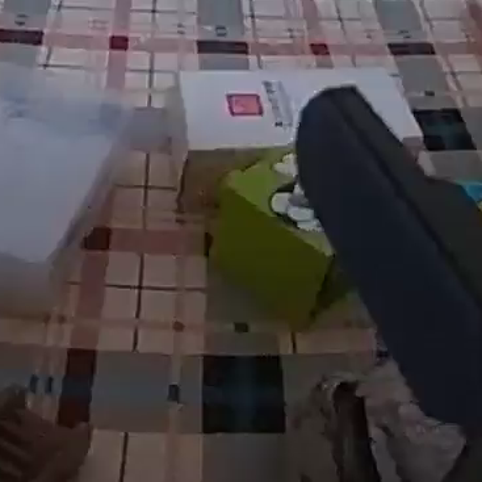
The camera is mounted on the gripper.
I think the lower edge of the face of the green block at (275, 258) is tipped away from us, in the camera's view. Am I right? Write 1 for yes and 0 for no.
1
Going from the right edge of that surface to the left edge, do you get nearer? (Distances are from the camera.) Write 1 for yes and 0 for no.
0
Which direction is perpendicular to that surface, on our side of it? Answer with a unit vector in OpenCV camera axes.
(-0.65, 0.45, -0.61)
